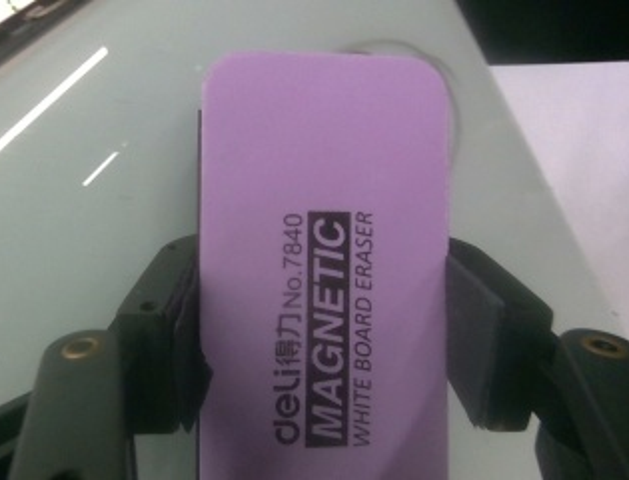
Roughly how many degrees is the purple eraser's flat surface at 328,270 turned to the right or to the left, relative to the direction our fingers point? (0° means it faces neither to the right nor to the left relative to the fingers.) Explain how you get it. Normal (right, down, forward): x=0.16, y=-0.02, z=-0.99
Fingers: x=-0.09, y=-0.30, z=0.95
Result: right by 4°
